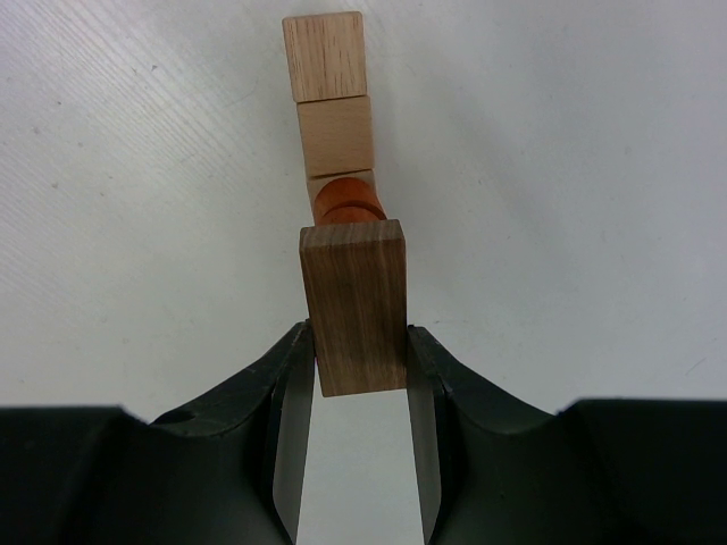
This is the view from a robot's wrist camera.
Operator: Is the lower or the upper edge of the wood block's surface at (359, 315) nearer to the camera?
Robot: upper
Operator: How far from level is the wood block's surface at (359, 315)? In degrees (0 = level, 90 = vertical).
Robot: 2 degrees
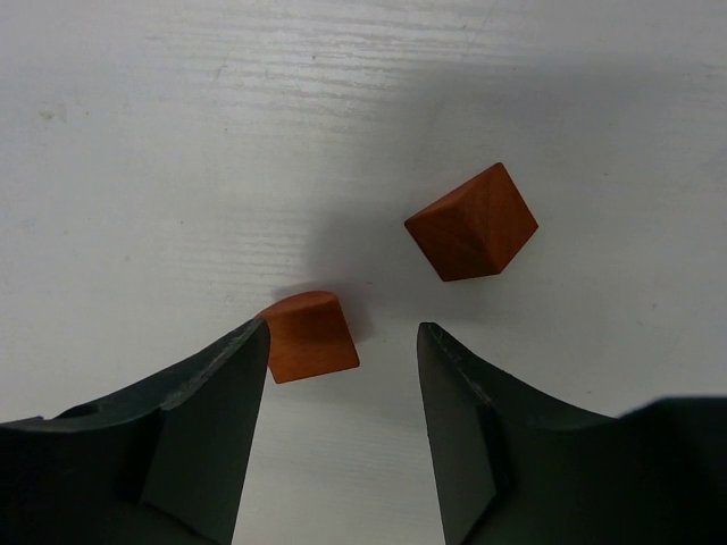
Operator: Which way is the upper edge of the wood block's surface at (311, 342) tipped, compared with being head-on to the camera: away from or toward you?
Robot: toward
